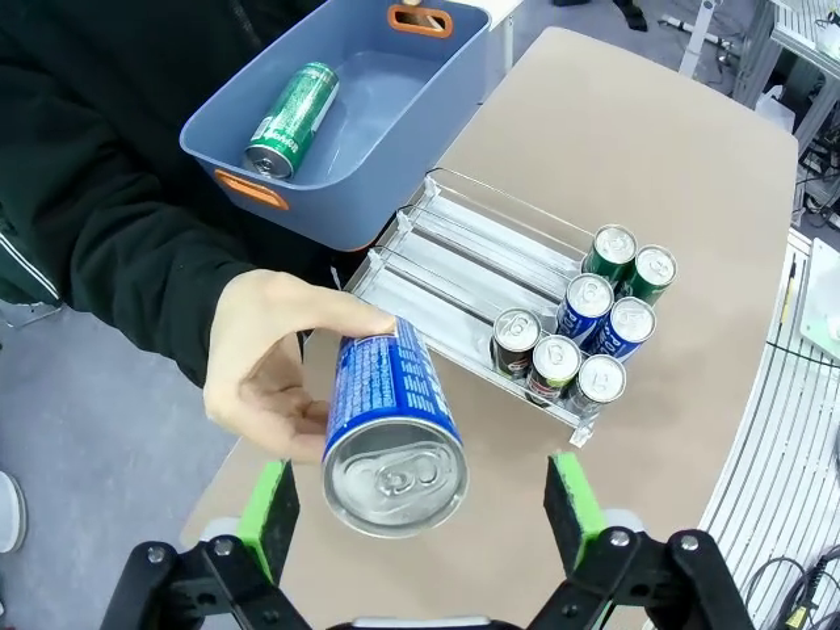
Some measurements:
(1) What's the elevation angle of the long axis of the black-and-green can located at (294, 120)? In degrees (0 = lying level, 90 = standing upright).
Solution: 2°
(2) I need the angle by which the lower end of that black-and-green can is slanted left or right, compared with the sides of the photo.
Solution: left by 29°
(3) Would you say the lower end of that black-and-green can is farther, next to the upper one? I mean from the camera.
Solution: no
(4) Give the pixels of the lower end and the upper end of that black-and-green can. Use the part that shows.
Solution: (265, 175) and (326, 65)
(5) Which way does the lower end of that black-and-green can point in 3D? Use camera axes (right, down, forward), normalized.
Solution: (-0.23, 0.90, -0.37)
